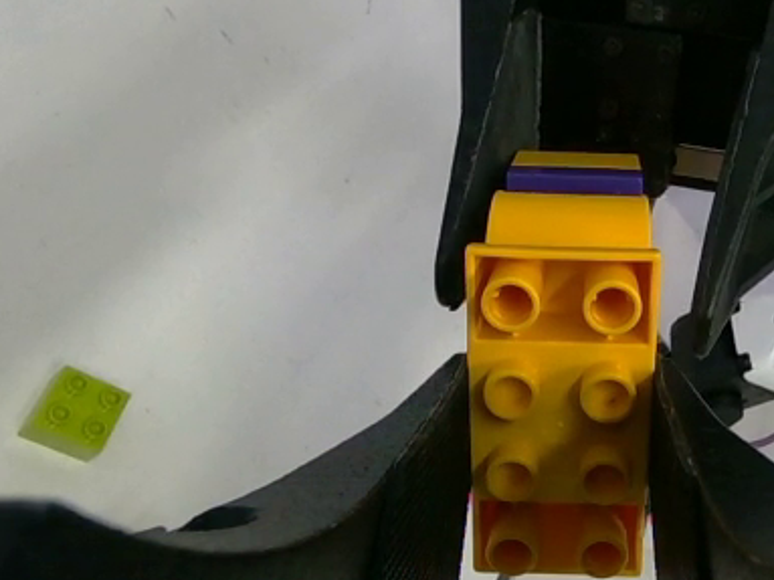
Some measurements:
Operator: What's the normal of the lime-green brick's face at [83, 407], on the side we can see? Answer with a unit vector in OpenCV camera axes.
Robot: (0.59, -0.37, -0.72)
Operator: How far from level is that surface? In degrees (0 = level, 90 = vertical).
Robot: 1°
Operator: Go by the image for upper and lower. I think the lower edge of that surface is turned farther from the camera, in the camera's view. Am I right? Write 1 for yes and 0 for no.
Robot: 0
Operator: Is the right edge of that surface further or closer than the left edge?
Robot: Further
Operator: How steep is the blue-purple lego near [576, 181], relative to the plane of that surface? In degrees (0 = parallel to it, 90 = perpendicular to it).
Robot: 48°
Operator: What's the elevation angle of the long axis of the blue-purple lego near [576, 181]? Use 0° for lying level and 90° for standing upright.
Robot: 47°
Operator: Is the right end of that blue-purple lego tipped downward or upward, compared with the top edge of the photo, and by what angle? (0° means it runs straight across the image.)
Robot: Down by 2°
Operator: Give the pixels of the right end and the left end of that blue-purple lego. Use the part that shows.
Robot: [644, 183] and [508, 178]
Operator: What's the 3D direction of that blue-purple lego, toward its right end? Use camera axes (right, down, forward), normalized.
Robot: (0.96, 0.05, -0.28)
